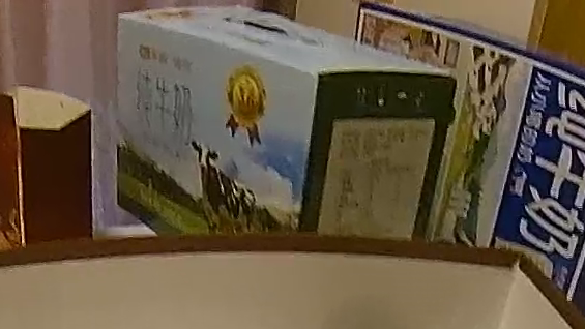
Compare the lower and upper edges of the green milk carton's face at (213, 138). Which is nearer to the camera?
Upper.
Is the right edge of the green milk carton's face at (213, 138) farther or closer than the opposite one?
Closer.
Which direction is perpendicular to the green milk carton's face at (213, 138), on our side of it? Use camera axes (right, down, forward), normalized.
x=-0.79, y=0.11, z=-0.60
